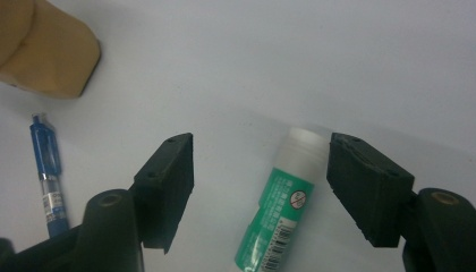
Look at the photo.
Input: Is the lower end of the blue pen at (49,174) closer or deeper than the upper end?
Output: closer
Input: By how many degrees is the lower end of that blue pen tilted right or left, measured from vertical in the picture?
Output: 8 deg right
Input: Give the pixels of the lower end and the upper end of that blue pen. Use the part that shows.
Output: (58,235) and (40,114)
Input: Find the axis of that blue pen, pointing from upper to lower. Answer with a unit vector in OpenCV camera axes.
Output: x=0.36, y=0.89, z=-0.29
